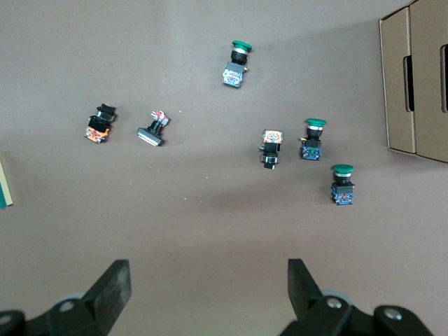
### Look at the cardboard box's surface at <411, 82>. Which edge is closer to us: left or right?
right

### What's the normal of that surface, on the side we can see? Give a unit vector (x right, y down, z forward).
(-0.98, 0.17, 0.09)

